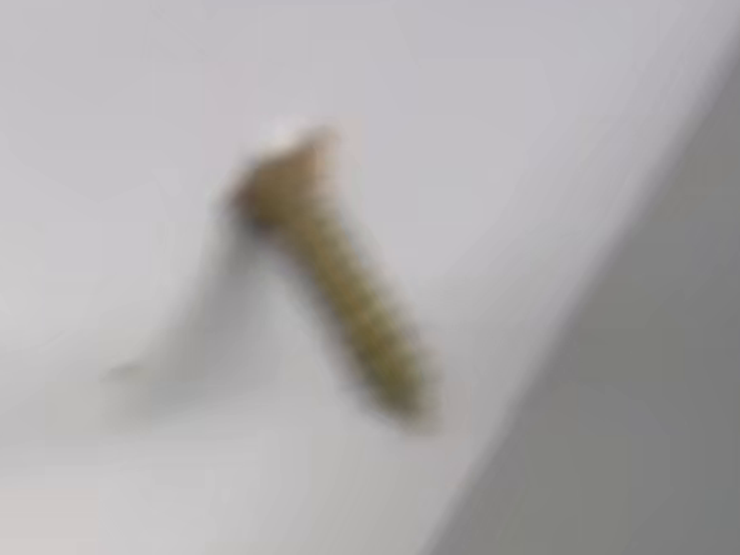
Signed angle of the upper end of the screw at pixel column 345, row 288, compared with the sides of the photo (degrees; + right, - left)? -31
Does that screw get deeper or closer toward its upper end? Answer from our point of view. Closer
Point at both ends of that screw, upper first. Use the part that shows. column 264, row 153 and column 424, row 420
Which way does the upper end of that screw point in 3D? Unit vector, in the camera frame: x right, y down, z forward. x=-0.54, y=-0.80, z=-0.27
